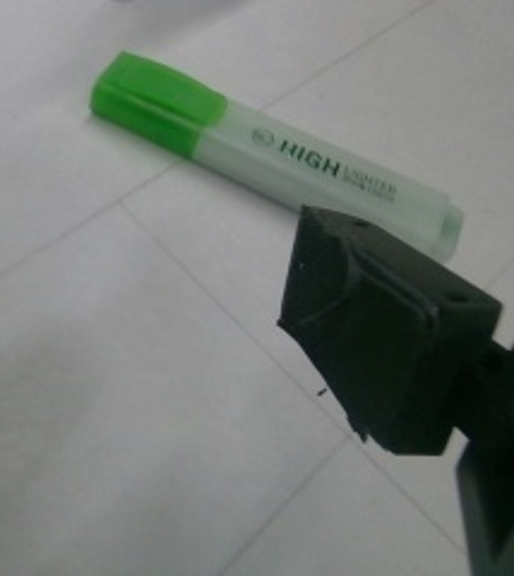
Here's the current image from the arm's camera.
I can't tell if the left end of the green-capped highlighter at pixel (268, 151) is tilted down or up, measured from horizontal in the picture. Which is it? Up.
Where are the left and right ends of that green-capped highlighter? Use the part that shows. (99, 75) and (462, 238)
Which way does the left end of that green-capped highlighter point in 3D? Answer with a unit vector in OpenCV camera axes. x=-0.88, y=-0.47, z=-0.09
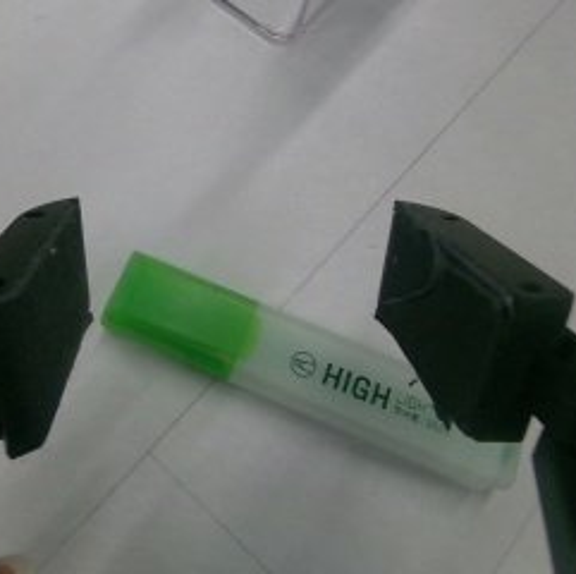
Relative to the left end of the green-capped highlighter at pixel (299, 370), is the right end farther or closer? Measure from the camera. Farther.
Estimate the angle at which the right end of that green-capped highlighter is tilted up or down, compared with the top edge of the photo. Down by 25 deg.
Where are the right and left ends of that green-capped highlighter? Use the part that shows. (516, 473) and (117, 283)
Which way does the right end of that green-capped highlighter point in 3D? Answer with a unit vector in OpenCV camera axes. x=0.90, y=0.42, z=0.08
